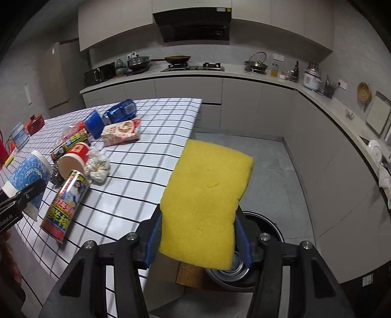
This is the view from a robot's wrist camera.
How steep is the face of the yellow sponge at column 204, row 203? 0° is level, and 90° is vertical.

13°

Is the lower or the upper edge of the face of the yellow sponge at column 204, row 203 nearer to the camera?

lower

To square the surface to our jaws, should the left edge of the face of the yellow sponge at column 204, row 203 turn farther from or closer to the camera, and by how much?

turn it closer to the camera by 1°

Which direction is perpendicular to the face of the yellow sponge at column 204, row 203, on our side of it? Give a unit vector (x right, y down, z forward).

(-0.03, -0.57, -0.82)

